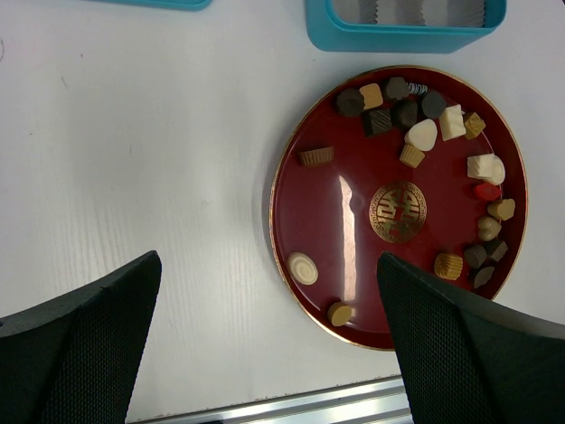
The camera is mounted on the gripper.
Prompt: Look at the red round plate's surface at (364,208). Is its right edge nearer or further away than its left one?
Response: Further away

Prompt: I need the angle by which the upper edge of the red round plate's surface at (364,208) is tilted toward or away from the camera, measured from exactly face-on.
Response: Toward the camera by 5°

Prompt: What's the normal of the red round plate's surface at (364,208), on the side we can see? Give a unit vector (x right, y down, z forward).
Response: (0.23, 0.09, -0.97)

